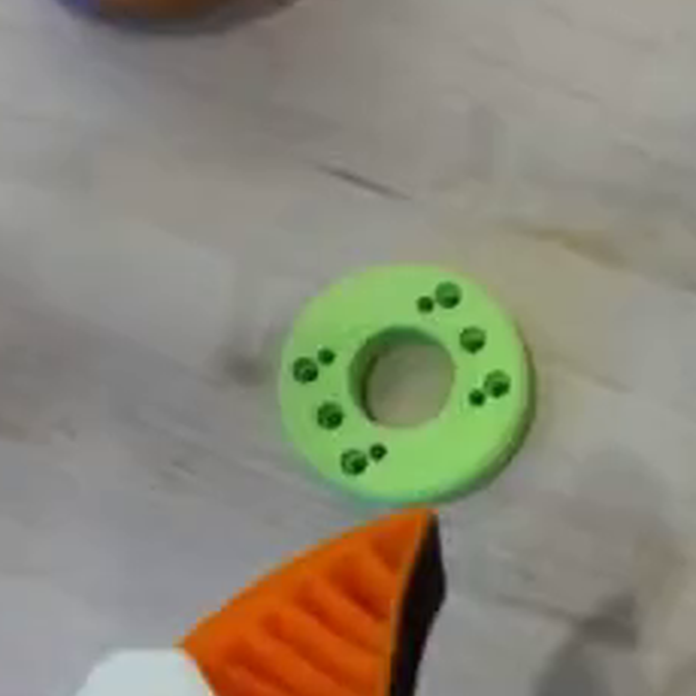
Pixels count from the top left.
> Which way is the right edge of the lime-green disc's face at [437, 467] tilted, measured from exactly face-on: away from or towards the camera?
Towards the camera.
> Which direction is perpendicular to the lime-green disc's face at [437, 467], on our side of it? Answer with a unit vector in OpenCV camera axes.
(-0.25, -0.23, -0.94)
